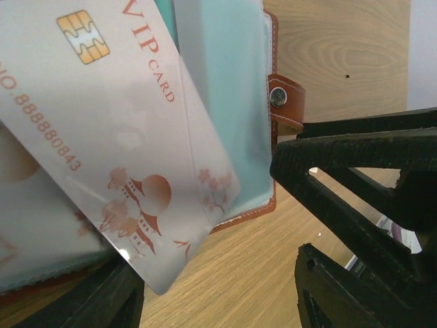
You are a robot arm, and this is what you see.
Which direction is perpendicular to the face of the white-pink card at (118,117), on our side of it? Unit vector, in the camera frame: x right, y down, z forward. [0.73, 0.05, -0.69]
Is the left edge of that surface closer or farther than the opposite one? closer
